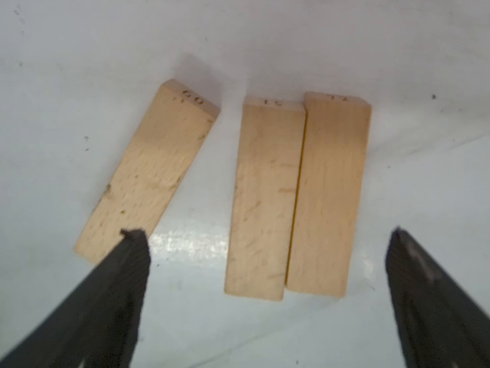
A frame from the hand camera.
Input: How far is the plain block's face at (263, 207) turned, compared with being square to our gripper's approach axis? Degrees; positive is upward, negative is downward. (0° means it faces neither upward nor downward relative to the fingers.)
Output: 21
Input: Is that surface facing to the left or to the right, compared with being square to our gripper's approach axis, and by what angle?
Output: 3 degrees to the left.
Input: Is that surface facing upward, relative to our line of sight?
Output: No.
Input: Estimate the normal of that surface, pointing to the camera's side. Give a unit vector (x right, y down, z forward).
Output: x=-0.10, y=0.42, z=-0.90
